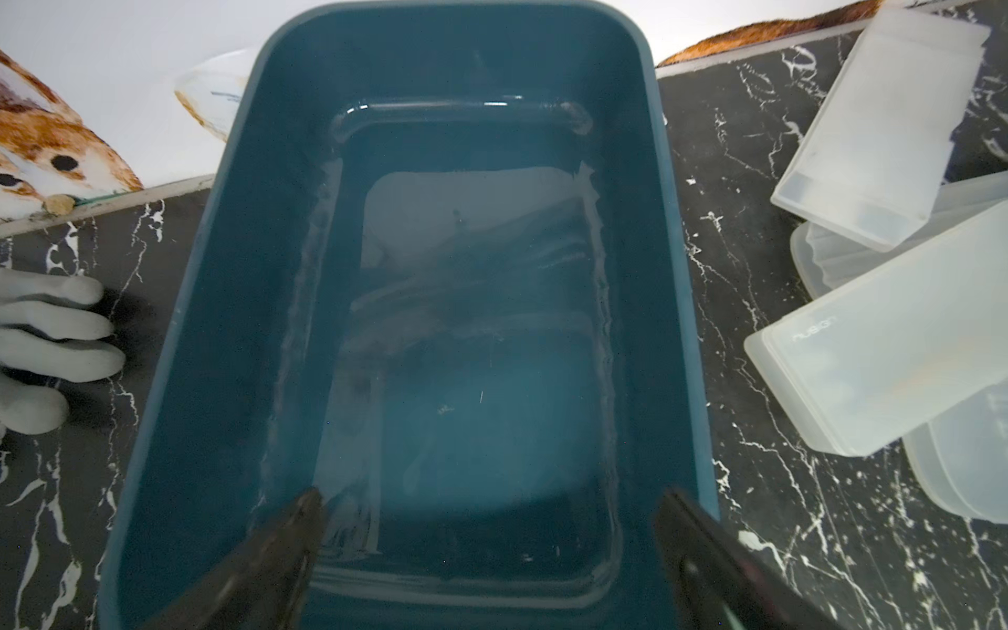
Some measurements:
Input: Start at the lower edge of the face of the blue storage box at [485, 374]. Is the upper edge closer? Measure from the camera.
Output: No.
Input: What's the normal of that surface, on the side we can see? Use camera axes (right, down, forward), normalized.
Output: (0.00, -0.30, -0.95)
